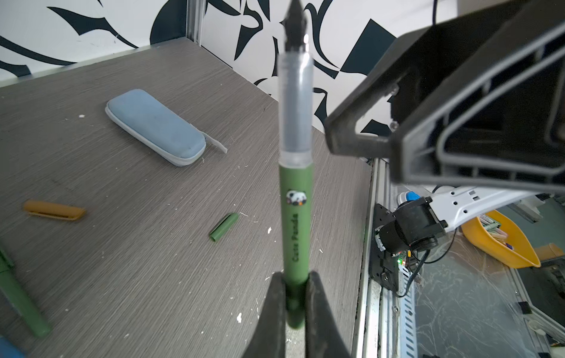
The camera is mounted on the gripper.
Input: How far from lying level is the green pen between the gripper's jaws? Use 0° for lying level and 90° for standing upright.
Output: 53°
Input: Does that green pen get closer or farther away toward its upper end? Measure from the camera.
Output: closer
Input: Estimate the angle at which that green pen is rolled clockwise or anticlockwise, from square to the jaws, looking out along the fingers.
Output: 0°
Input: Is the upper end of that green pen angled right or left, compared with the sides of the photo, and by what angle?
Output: 0°
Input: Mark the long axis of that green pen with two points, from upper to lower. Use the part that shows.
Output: column 296, row 0 and column 296, row 328
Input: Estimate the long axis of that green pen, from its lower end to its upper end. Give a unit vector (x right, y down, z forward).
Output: x=-0.02, y=-0.92, z=-0.40
